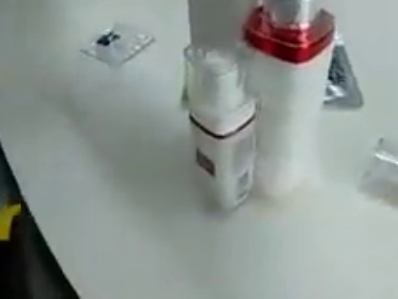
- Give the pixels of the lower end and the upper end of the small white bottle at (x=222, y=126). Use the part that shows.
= (x=235, y=209) and (x=210, y=43)
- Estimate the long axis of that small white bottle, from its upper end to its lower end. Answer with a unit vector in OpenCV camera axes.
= (0.15, 0.70, 0.69)
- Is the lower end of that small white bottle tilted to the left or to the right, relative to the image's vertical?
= to the right
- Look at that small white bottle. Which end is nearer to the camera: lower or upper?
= the upper end
